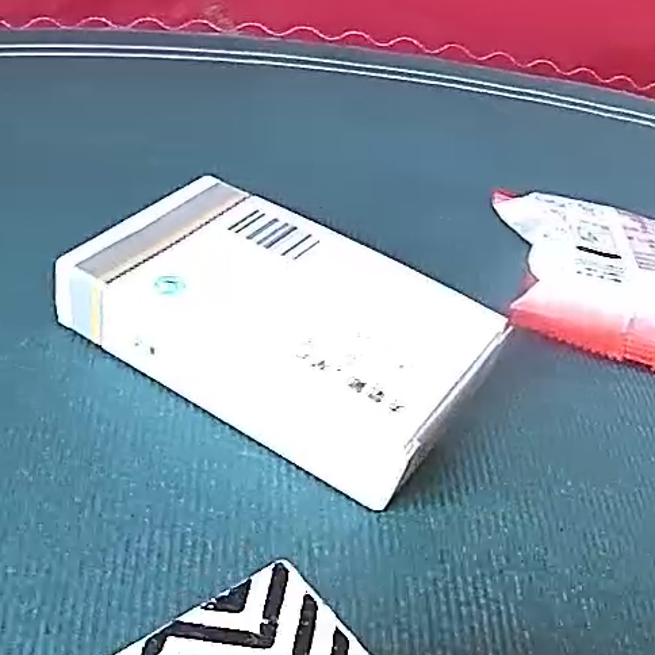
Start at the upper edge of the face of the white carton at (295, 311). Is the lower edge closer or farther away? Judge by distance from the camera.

closer

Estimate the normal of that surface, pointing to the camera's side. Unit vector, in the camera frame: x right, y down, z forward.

[0.16, -0.77, -0.62]

